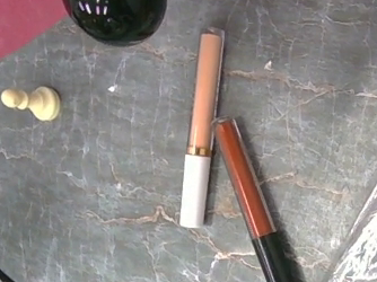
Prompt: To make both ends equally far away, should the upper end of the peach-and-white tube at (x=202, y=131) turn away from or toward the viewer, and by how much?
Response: Turn it toward the viewer by 2°

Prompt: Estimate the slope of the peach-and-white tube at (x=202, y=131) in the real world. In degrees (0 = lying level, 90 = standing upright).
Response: 1°

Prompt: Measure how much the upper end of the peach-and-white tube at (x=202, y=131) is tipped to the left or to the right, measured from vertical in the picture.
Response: To the right by 7°

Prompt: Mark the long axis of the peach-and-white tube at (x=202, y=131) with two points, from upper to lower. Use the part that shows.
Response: (x=214, y=27) and (x=190, y=228)

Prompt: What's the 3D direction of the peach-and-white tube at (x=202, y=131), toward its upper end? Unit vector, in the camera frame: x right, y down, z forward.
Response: [0.13, -0.99, 0.01]

